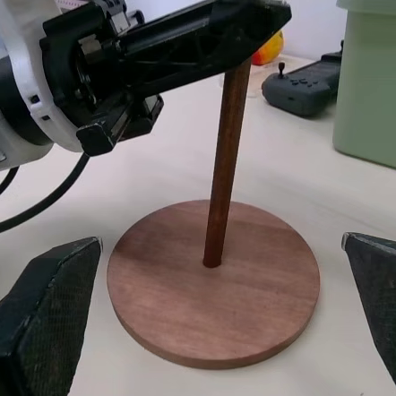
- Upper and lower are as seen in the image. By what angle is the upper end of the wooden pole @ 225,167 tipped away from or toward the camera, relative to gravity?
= toward the camera by 4 degrees
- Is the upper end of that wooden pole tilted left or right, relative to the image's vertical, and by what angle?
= right by 8 degrees
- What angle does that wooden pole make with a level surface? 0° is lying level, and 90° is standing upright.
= 85 degrees
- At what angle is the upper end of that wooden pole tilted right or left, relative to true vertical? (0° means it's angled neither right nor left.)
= right by 3 degrees
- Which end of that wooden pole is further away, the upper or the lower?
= the lower end
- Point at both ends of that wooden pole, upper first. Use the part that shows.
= 239,58 and 211,267
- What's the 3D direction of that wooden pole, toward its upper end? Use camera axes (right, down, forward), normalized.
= x=0.05, y=-0.74, z=-0.67
